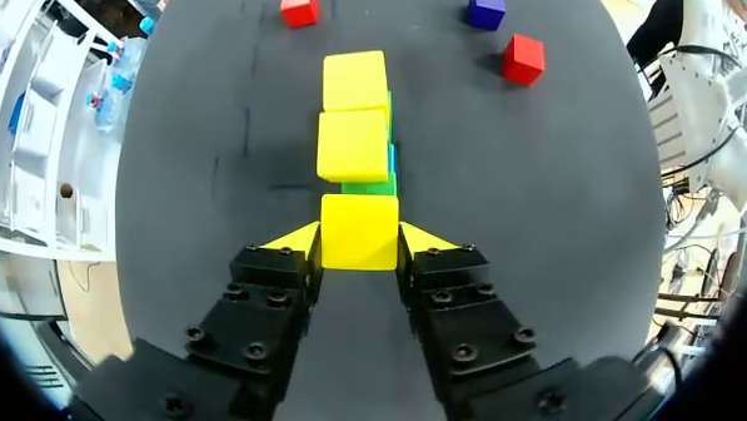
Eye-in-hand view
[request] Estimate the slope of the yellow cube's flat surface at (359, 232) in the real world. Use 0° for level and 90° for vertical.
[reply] 4 degrees
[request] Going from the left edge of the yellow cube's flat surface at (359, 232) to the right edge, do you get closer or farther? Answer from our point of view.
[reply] Closer
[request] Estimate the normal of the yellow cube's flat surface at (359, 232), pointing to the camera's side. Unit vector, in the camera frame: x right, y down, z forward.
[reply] [-0.10, -0.07, -0.99]
